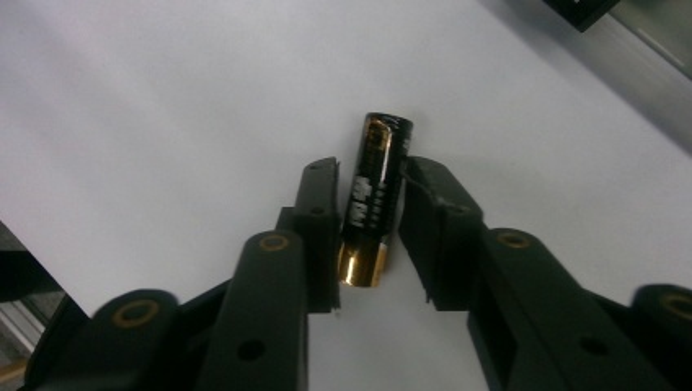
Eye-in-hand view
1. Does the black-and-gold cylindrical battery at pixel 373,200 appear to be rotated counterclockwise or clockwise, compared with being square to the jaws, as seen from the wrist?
clockwise
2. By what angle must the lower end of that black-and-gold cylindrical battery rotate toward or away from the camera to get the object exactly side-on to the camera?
turn it 5 degrees toward the camera
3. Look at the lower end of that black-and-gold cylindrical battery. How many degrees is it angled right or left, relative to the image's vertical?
12 degrees left
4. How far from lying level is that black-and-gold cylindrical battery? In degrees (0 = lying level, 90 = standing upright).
1 degree
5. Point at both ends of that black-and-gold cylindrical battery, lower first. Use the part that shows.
355,286 and 391,115
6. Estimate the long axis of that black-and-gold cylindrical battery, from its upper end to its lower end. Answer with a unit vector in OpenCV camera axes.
[-0.20, 0.98, 0.08]
